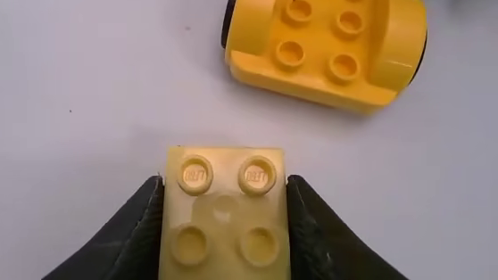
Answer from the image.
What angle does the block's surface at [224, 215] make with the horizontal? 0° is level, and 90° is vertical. 1°.
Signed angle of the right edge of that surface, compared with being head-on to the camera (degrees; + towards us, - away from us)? -2
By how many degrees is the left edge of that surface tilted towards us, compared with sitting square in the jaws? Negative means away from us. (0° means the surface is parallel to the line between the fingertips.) 2
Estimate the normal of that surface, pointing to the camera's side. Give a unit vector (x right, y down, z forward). (0.10, -0.26, -0.96)
